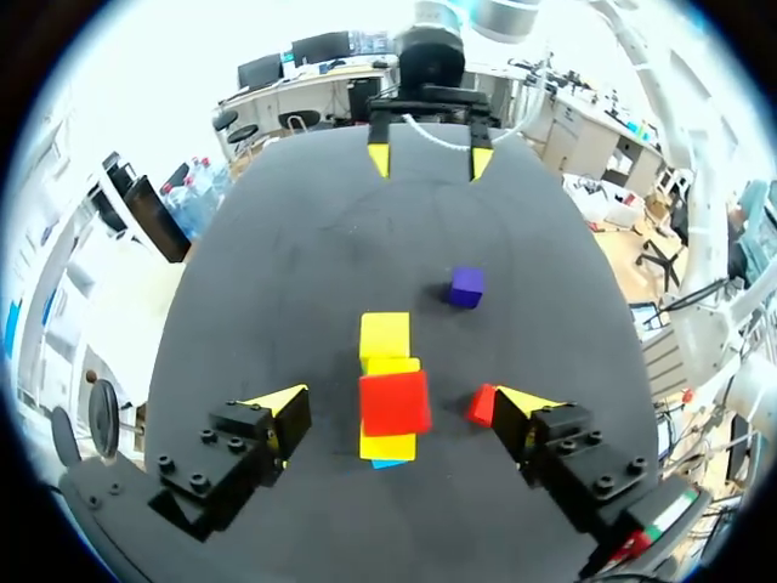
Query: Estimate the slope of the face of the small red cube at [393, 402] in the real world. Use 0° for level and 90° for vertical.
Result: 5 degrees.
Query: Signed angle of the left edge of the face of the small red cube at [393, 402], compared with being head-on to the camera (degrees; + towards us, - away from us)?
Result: -2
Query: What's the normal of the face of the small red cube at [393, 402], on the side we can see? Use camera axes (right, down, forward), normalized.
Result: x=-0.05, y=-0.47, z=-0.88
